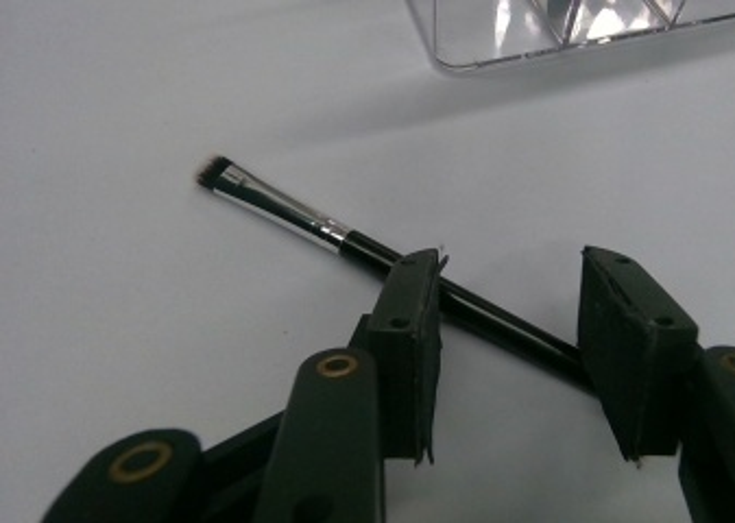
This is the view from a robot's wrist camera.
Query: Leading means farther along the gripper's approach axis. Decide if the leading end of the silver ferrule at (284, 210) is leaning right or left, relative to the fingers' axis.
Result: left
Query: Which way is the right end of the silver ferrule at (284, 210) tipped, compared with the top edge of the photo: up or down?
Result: down
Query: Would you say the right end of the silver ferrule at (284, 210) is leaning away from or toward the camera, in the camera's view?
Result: toward the camera
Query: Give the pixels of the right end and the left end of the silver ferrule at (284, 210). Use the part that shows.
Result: (344, 240) and (219, 176)
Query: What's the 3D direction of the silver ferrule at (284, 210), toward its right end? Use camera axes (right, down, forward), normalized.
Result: [0.83, 0.44, -0.35]
